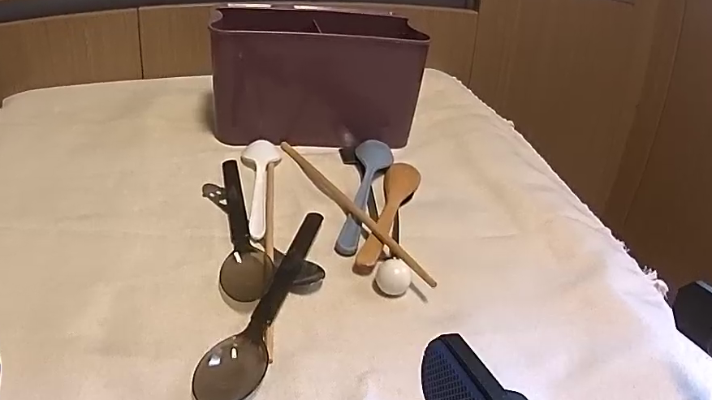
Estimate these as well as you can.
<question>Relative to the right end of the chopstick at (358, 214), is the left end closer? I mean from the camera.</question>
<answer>Nope.</answer>
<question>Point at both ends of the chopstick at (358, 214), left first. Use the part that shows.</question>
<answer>(279, 144) and (435, 286)</answer>
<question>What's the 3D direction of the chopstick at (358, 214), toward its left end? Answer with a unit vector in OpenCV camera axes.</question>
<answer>x=-0.58, y=-0.50, z=0.65</answer>
